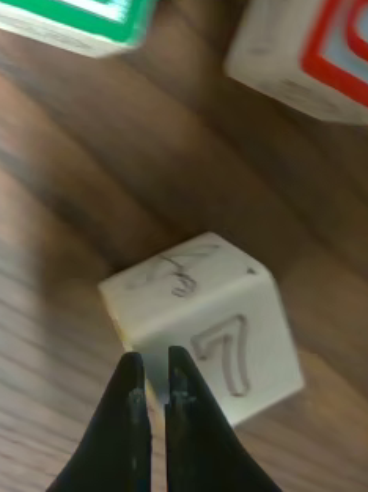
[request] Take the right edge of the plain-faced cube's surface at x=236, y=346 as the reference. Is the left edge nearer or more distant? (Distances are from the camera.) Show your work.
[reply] Normal (right, down, forward): x=0.36, y=0.21, z=-0.91
Result: nearer
